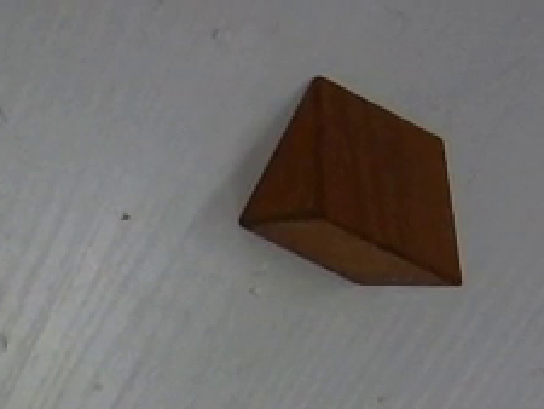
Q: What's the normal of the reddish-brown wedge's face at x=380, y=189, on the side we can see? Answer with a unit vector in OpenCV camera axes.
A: (0.54, -0.56, -0.62)
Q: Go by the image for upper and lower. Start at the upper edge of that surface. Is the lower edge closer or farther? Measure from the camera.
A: closer
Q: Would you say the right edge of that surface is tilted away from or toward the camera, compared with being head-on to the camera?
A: away
